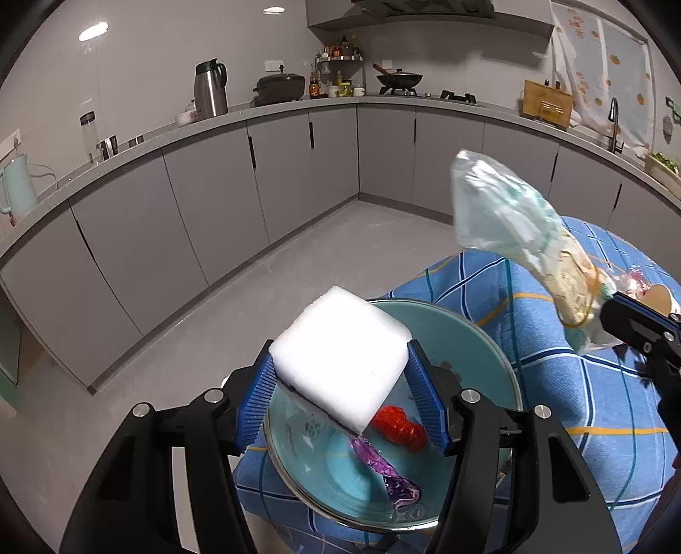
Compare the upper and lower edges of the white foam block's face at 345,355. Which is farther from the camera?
upper
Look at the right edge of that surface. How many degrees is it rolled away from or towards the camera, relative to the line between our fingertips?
away by 4°
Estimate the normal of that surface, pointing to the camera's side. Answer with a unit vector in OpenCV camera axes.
(0.09, -0.75, -0.66)
